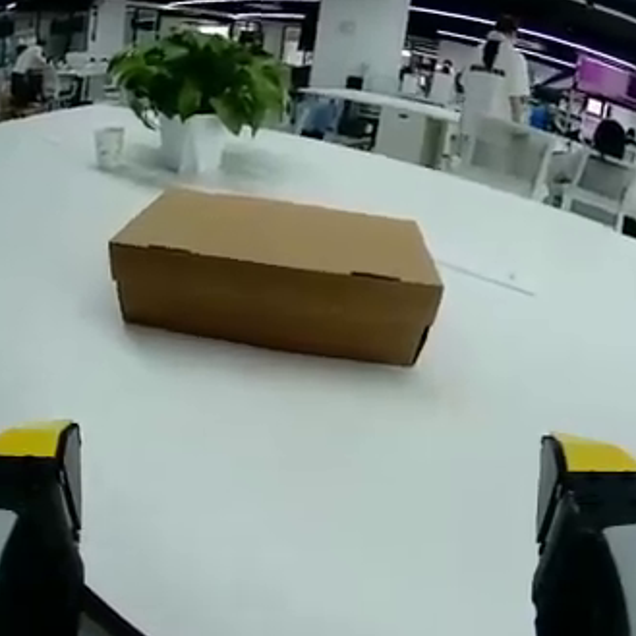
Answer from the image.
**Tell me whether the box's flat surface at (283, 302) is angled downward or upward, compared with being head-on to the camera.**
down

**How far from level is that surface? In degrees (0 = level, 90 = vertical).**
88°

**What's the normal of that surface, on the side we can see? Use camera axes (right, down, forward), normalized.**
[-0.06, 0.60, -0.79]

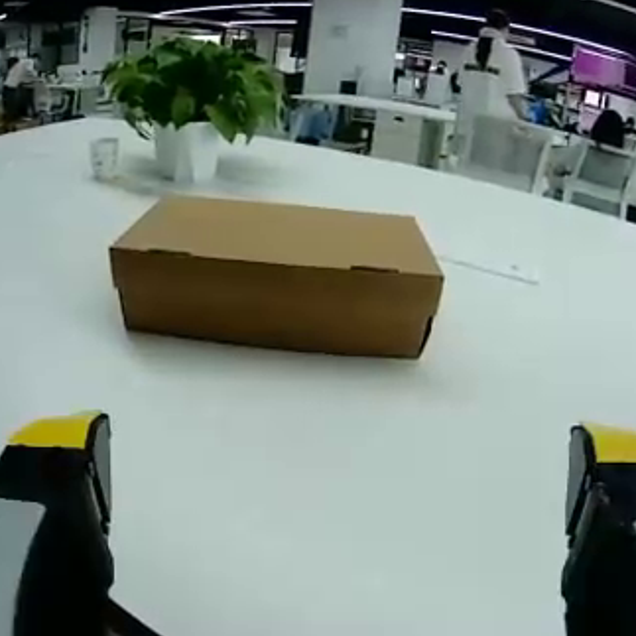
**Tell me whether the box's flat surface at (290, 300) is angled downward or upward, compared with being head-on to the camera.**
down

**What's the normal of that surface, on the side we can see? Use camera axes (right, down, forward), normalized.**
[-0.03, 0.58, -0.81]

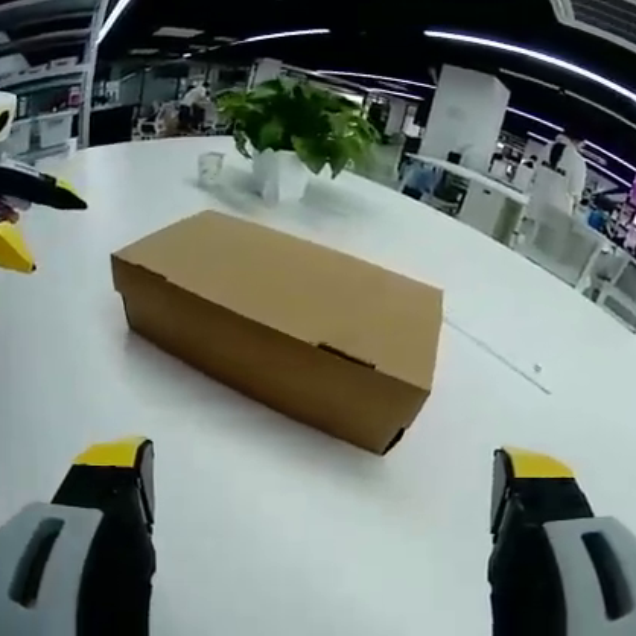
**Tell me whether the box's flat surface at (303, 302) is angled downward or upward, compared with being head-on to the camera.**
up

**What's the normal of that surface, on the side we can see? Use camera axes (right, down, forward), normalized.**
[0.18, -0.79, -0.59]

